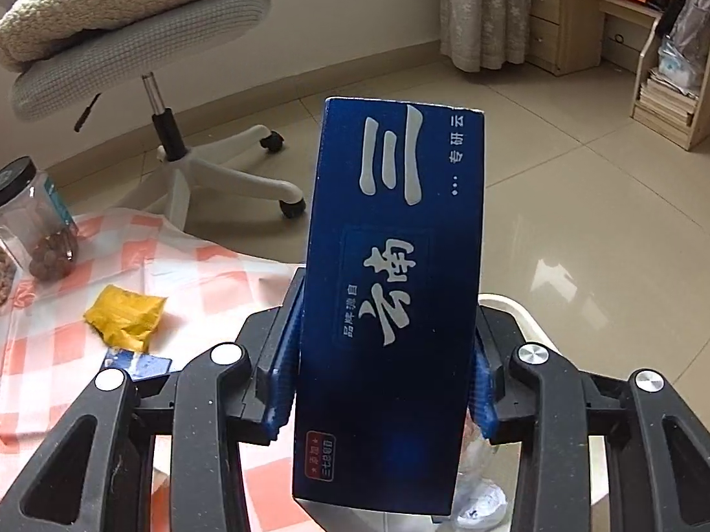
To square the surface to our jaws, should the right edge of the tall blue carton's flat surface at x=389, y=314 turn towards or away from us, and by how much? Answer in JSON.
{"turn": "away", "degrees": 2}
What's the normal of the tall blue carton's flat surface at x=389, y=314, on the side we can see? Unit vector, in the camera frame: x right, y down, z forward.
x=-0.10, y=0.03, z=-0.99
